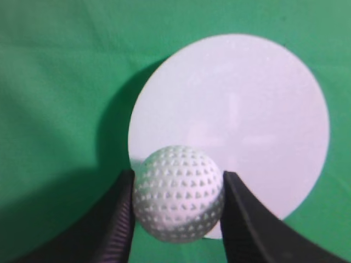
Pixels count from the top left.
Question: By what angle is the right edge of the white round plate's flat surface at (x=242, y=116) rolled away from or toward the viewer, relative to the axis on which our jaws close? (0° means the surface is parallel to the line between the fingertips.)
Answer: away by 5°

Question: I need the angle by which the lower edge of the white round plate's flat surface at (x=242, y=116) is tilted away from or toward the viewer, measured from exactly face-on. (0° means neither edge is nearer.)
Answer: away by 7°

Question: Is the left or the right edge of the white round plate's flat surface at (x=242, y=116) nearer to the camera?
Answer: left

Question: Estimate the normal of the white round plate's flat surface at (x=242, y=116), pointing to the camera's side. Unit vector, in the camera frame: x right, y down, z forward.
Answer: x=0.08, y=0.17, z=-0.98

